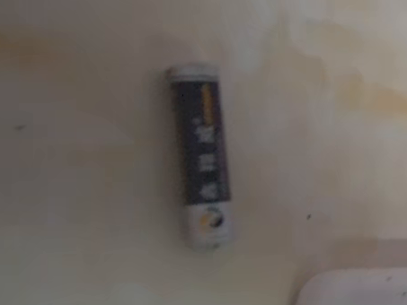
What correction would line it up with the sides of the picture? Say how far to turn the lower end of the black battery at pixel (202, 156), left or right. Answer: turn it left by 5°
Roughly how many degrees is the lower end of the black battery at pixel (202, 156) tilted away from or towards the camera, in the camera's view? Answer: towards by 2°
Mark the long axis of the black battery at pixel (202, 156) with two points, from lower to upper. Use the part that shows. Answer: (210, 248) and (193, 64)
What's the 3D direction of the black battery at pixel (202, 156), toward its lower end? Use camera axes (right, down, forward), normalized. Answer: (0.07, 1.00, -0.04)
